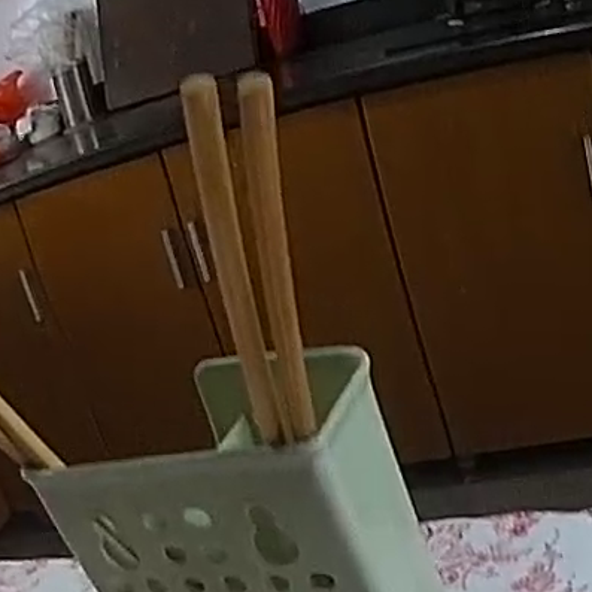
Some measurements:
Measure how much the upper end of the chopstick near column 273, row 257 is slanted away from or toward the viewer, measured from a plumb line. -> 28 degrees toward
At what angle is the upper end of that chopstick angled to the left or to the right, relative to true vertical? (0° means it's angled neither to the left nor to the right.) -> 7 degrees right
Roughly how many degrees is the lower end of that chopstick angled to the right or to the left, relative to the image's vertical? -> 8 degrees right
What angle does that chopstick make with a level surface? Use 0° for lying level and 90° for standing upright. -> 61 degrees
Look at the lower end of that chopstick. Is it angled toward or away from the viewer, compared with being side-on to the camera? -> away
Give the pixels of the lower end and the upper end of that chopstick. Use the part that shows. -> column 306, row 440 and column 252, row 72
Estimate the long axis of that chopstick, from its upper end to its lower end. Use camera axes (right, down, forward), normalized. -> [0.11, 0.69, 0.71]
